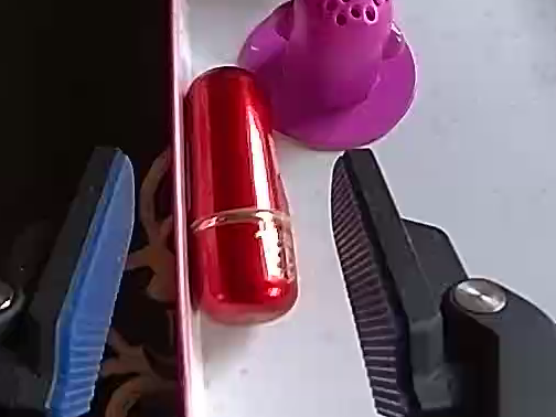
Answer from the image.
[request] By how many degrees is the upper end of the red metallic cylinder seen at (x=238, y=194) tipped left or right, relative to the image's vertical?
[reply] Left by 5 deg
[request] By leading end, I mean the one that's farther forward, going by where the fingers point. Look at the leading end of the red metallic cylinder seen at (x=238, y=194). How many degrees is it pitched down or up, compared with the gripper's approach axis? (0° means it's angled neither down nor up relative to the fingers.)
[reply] Up by 33 deg
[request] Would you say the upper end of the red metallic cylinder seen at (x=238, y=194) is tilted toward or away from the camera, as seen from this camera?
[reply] Away
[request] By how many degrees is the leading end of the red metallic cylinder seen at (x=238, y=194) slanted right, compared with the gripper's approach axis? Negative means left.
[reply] -5
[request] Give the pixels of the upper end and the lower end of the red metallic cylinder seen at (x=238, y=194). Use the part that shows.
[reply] (x=227, y=66) and (x=250, y=322)
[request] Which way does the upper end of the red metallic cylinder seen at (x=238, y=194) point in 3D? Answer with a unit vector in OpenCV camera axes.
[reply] (-0.11, -0.92, 0.38)
